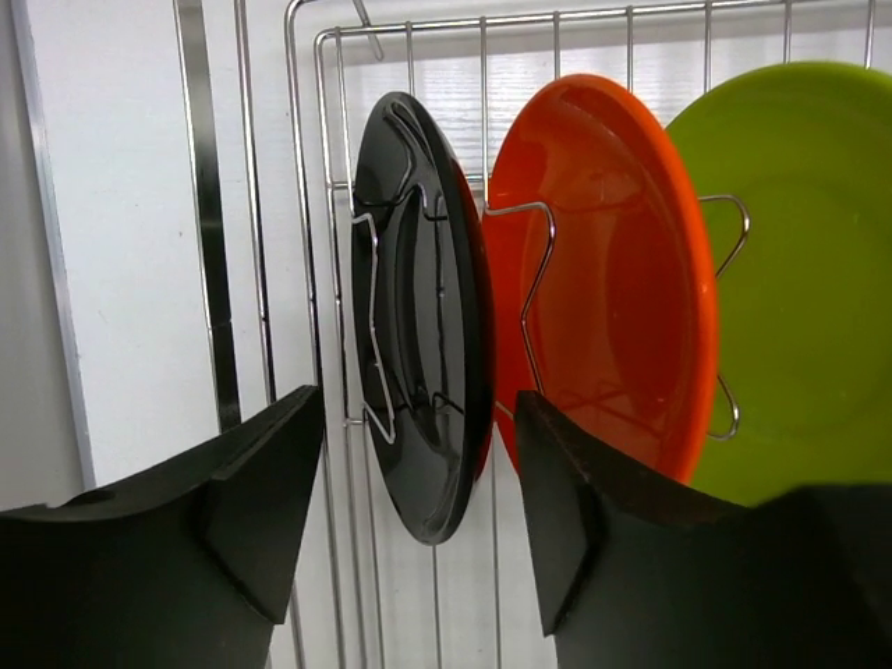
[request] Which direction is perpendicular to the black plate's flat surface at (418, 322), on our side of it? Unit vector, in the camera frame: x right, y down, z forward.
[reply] x=-0.90, y=0.10, z=-0.42
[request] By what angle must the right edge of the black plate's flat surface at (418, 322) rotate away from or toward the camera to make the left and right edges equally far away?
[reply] turn it 68° away from the camera
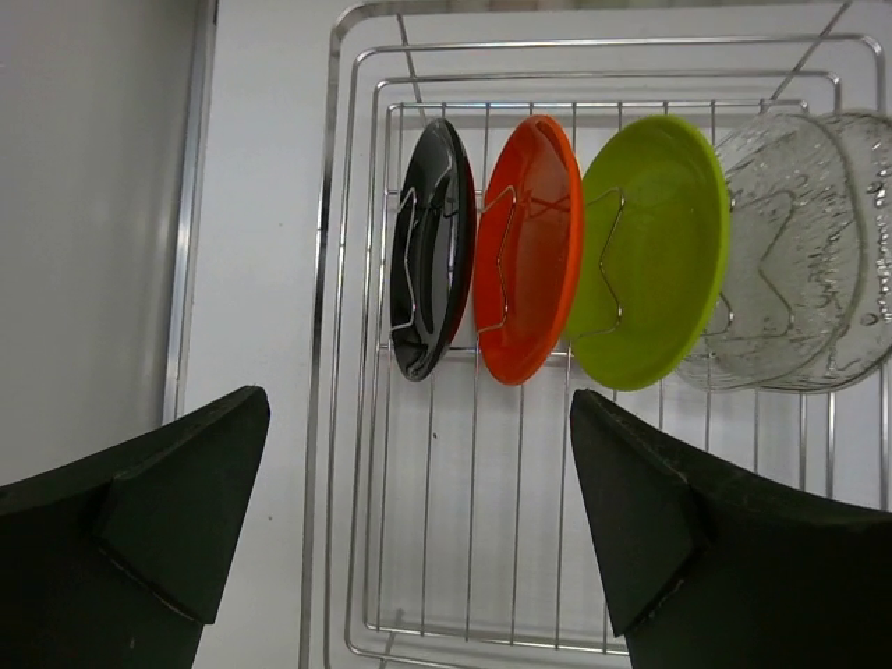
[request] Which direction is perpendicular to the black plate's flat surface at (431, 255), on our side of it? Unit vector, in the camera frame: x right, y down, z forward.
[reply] x=-0.91, y=-0.04, z=-0.40
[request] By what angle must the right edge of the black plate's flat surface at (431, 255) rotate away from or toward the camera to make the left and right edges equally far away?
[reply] turn it 68° away from the camera
